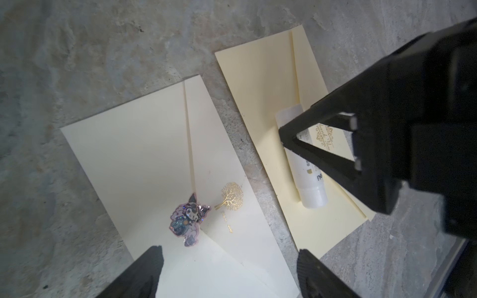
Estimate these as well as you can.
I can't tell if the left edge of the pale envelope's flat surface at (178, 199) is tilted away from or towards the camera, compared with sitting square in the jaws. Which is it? Towards.
